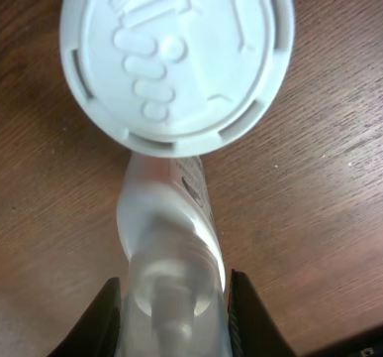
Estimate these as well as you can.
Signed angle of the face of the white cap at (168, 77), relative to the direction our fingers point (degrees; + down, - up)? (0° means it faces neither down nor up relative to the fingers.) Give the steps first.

Normal (right, down, forward): (0.04, 0.52, -0.85)
Fingers: (-0.09, -0.42, 0.90)
Result: 7

